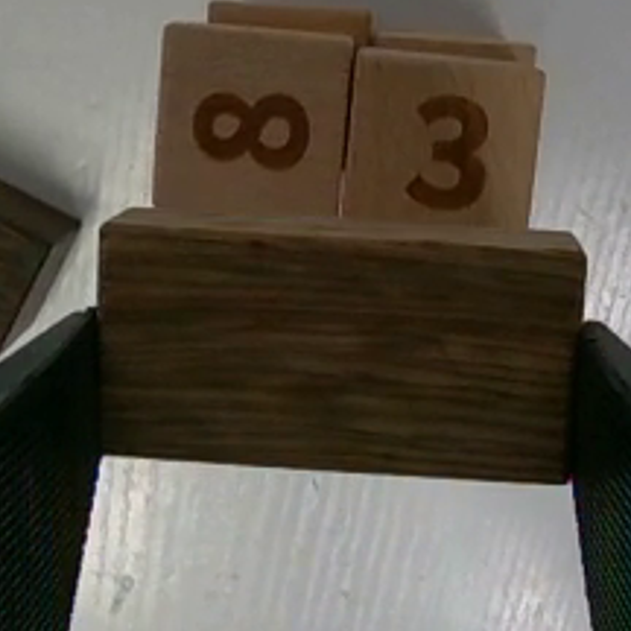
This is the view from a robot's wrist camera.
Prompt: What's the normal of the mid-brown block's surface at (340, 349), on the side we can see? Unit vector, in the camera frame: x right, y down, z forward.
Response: (-0.03, 0.29, -0.96)

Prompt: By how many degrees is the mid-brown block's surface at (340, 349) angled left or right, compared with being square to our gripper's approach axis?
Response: 3 deg right.

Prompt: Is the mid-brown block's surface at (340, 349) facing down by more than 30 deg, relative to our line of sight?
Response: No.

